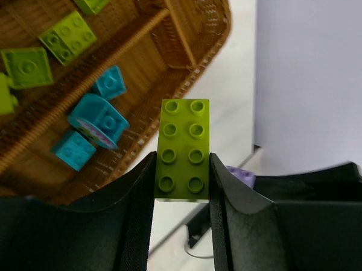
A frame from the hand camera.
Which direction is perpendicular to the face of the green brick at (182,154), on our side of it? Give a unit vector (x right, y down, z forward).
[-0.03, -0.43, -0.90]
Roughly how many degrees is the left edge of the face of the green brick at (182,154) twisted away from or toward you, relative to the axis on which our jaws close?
1 deg toward
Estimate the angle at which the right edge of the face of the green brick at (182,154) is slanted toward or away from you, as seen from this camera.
2 deg toward
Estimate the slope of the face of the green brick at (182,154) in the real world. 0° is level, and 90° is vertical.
65 deg
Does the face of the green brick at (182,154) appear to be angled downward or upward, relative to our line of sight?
Up
